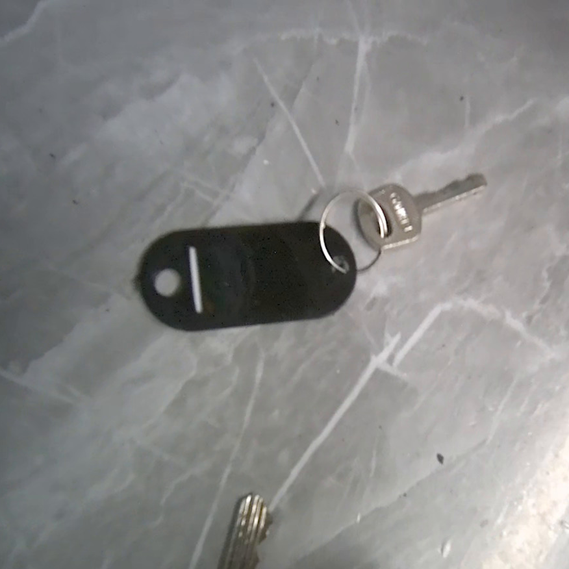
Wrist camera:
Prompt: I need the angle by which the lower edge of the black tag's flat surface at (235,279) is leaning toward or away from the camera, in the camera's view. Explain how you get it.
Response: Normal (right, down, forward): [-0.12, -0.27, -0.96]
Result: 16 degrees toward the camera

